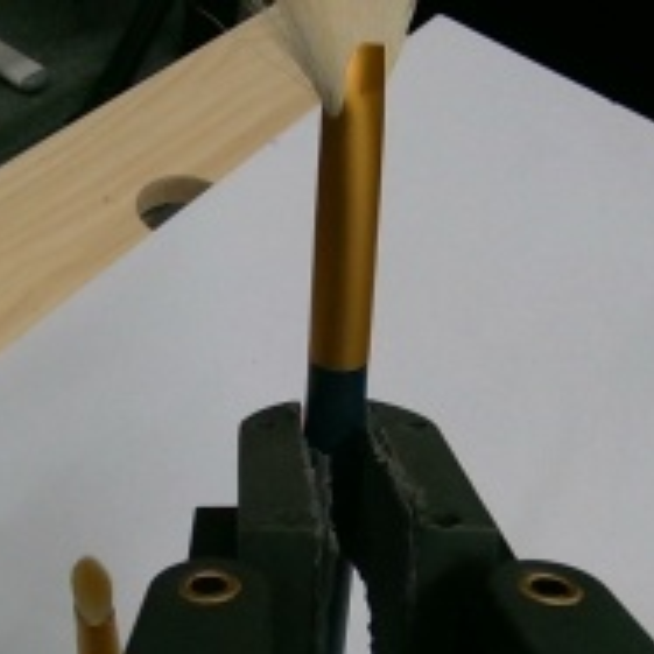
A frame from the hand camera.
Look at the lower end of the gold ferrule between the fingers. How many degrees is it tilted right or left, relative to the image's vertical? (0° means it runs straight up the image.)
4 degrees left.

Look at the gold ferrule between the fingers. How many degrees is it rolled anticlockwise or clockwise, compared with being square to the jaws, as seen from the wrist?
2 degrees clockwise.

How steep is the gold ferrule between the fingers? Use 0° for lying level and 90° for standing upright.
51 degrees.

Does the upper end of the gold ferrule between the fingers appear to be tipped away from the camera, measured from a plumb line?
Yep.

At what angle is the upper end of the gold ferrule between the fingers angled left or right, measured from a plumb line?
18 degrees left.

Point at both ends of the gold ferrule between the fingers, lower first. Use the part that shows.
<339, 369> and <359, 46>

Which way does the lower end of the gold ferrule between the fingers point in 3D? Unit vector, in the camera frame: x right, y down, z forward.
[-0.05, 0.98, 0.17]

